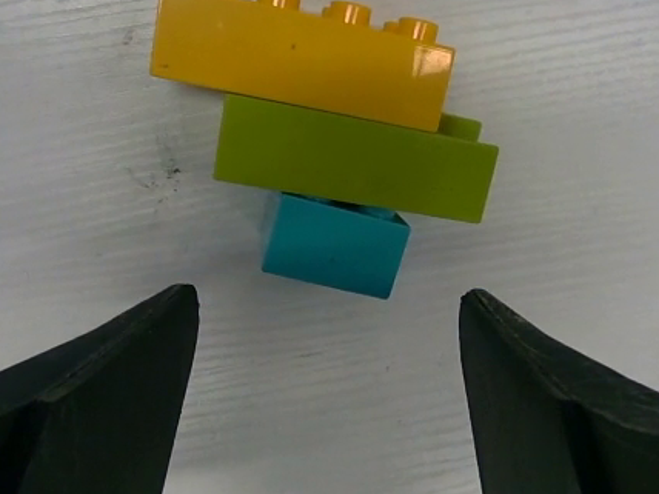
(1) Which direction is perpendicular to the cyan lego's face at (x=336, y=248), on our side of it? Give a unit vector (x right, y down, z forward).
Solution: [0.09, 0.34, -0.93]
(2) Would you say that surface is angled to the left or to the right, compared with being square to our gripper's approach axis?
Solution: Right.
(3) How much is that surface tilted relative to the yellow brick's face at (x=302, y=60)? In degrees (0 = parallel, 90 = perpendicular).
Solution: 6 degrees.
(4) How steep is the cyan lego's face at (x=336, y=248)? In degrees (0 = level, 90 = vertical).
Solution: 4 degrees.
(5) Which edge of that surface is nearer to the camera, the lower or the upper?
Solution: Upper.
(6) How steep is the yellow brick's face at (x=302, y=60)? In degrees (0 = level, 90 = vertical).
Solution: 3 degrees.
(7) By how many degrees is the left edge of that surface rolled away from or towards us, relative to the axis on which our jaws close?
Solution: Towards by 12 degrees.
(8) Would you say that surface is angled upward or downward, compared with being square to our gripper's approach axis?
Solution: Up.
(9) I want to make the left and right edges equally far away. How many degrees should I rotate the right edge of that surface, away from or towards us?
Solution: Turn it towards us by 8 degrees.
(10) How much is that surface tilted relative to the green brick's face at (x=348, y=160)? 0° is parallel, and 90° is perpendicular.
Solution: 2 degrees.
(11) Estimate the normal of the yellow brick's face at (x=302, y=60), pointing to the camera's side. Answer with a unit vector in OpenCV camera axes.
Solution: [0.18, 0.29, -0.94]
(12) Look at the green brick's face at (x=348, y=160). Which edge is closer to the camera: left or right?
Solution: Left.
